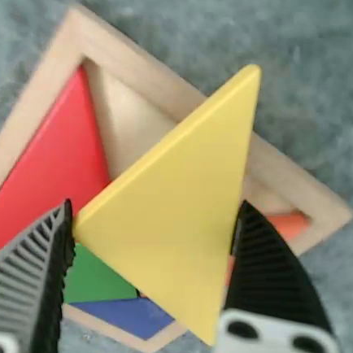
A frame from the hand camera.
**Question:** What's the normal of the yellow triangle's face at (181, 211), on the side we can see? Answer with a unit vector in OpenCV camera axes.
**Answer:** (0.11, 0.44, -0.89)

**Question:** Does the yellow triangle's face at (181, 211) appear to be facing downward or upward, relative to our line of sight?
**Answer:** Down.

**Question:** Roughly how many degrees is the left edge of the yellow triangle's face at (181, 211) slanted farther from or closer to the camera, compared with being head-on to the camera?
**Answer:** Closer by 8 degrees.

